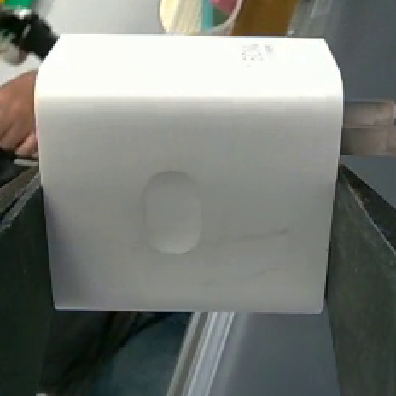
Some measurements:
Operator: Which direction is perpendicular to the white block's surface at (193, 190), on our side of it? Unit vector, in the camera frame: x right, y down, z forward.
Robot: (-0.03, 0.53, -0.85)
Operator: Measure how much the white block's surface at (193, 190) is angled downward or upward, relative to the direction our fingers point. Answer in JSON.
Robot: {"direction": "up", "degrees": 27}
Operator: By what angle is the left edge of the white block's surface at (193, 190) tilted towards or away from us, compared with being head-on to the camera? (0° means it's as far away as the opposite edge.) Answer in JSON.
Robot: {"direction": "away", "degrees": 2}
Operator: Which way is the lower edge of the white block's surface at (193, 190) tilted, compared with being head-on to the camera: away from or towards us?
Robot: away
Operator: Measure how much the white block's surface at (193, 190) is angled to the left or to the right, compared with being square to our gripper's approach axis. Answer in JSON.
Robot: {"direction": "right", "degrees": 1}
